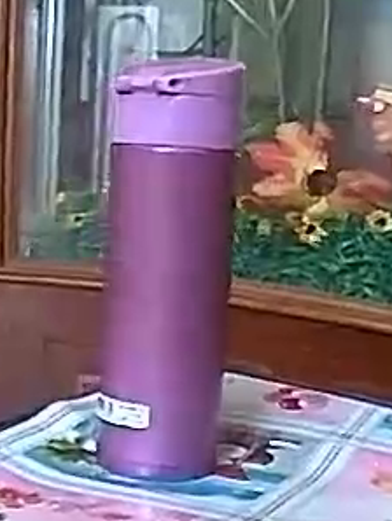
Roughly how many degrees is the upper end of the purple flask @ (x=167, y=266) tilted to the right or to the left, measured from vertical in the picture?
right by 3 degrees
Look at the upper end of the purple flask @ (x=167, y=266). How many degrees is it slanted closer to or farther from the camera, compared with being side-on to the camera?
closer by 6 degrees
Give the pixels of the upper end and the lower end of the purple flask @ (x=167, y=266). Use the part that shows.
(x=177, y=54) and (x=157, y=482)
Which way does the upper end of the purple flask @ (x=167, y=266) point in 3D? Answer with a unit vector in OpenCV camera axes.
x=0.06, y=-0.99, z=-0.10
